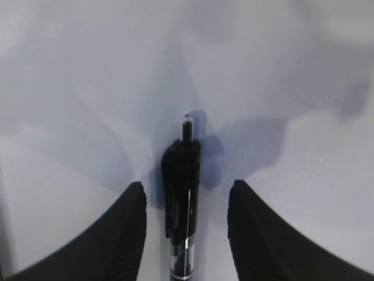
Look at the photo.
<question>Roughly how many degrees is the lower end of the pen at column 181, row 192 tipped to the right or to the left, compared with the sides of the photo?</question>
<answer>to the left by 1°</answer>
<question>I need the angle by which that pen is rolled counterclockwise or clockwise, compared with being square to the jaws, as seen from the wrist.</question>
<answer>clockwise by 1°</answer>
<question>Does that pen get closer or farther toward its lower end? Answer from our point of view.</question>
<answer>farther</answer>
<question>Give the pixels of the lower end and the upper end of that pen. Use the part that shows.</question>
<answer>column 179, row 280 and column 183, row 115</answer>
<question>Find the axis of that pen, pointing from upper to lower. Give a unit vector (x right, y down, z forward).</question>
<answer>(-0.03, 0.93, 0.37)</answer>
